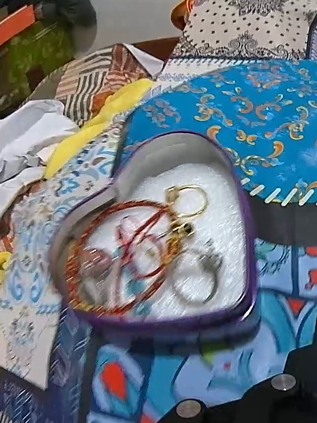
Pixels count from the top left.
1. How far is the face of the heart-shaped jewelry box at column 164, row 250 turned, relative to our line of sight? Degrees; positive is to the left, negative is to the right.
23
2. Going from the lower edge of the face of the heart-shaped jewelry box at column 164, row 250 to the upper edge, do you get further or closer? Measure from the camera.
Further
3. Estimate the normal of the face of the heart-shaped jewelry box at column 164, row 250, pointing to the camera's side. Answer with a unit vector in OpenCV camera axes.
[-0.33, -0.59, -0.73]
